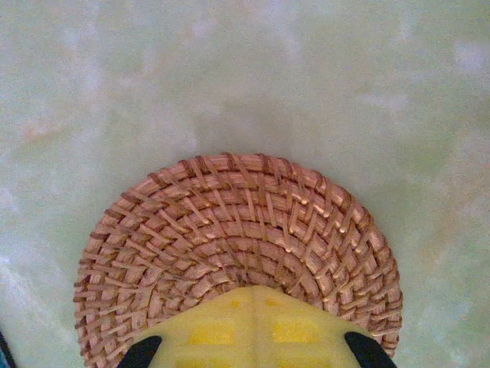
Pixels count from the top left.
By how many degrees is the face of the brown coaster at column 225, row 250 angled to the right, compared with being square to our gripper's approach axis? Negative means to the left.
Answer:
-2
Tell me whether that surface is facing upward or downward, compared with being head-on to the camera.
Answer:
Down.
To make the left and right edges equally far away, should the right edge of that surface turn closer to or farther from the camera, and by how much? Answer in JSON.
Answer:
{"turn": "farther", "degrees": 7}
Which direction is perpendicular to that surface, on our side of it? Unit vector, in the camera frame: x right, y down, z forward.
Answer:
[-0.05, 0.08, -1.00]
